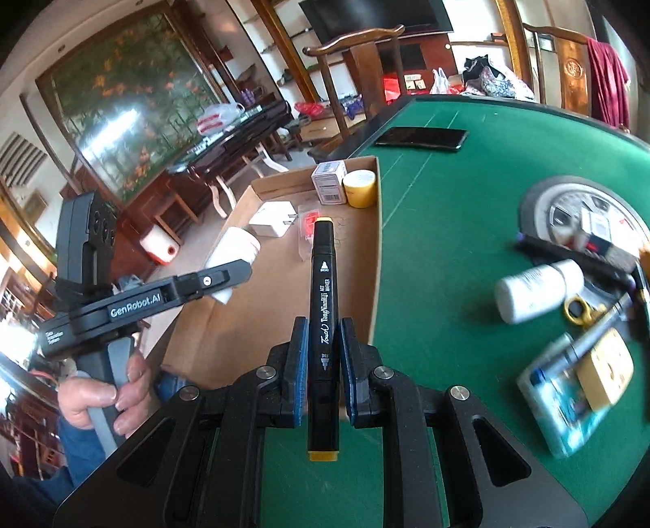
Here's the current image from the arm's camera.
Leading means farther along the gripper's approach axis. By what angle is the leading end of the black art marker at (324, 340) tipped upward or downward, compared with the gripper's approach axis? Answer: 35° upward
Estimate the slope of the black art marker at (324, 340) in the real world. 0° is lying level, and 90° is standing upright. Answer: 1°
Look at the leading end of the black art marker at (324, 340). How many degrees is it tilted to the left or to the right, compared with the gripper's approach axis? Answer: 0°
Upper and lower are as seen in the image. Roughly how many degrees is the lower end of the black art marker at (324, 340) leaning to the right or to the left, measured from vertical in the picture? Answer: 0°
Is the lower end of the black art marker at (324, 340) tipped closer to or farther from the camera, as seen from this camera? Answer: closer to the camera
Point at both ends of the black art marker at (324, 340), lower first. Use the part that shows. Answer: (323, 461) and (323, 217)
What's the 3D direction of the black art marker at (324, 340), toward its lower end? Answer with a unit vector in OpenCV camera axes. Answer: [0.00, 0.76, -0.65]
